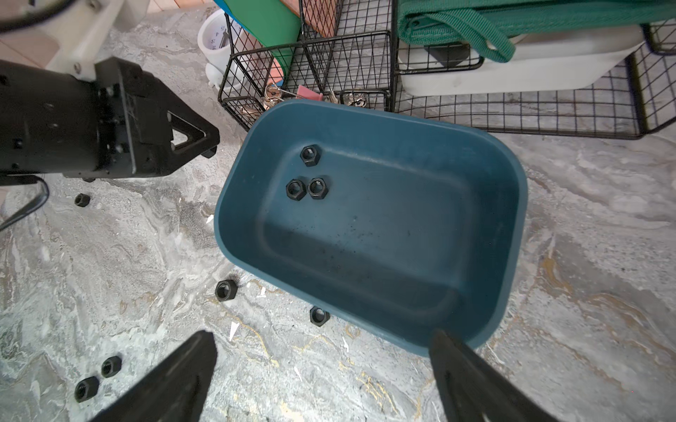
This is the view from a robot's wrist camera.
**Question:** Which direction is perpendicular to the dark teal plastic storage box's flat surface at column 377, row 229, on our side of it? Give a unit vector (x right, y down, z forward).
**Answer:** (-0.18, -0.30, -0.94)

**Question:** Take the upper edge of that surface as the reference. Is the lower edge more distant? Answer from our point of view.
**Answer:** No.

